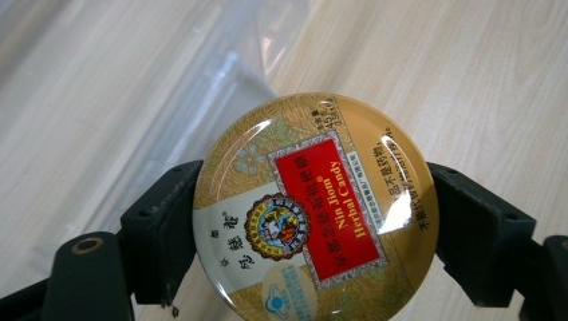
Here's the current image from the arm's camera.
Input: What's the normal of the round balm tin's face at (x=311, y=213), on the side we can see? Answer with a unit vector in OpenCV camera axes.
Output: x=-0.01, y=-0.08, z=-1.00
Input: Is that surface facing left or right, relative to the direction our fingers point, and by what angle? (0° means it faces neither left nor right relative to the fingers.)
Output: 1 degree left.
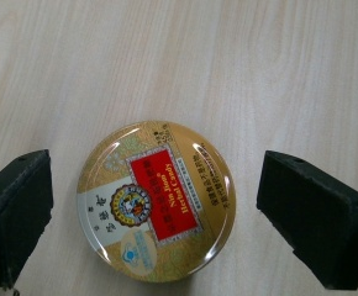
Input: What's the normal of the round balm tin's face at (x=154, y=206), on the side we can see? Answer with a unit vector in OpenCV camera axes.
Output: x=0.17, y=-0.23, z=-0.96
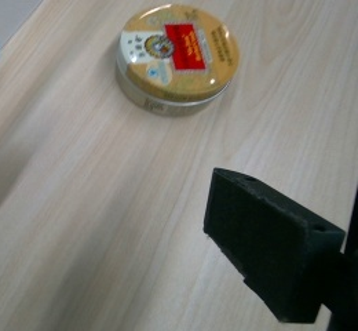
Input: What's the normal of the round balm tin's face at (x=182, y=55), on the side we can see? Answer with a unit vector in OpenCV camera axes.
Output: x=0.33, y=-0.39, z=-0.86
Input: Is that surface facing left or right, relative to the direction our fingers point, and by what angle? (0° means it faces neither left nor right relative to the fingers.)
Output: 0 degrees.
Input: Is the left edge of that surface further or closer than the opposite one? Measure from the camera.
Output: Closer.
